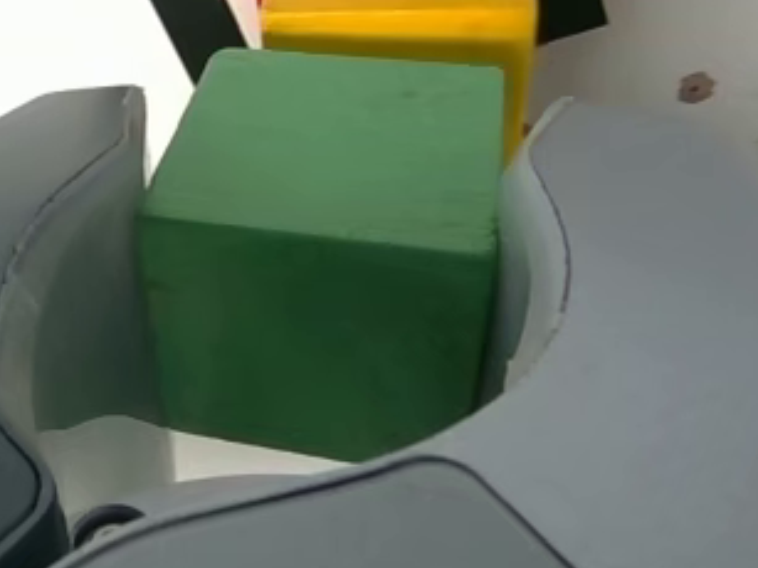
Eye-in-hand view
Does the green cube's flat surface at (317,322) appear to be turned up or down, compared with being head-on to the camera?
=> down
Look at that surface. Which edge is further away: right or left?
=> left
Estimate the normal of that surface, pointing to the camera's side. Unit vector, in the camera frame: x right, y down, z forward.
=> [-0.09, 0.58, -0.81]
